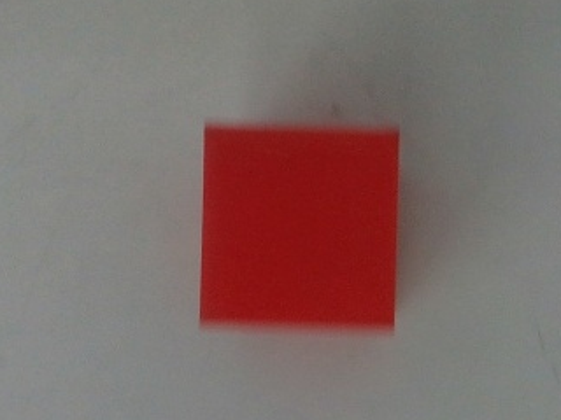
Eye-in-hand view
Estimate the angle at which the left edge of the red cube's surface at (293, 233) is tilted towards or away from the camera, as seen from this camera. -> 3 deg away.
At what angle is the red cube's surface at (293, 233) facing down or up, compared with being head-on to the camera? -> 6 deg up.
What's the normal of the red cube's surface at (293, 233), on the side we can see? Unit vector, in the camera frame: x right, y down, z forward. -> [-0.07, -0.13, -0.99]
